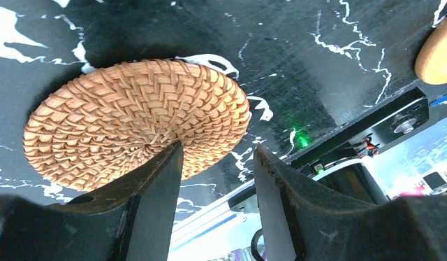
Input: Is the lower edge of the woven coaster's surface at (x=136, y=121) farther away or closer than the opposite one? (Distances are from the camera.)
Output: farther away
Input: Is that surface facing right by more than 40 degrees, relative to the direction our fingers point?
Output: no
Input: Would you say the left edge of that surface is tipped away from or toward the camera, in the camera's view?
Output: toward
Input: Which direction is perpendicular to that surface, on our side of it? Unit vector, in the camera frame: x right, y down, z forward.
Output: (0.33, 0.76, -0.56)
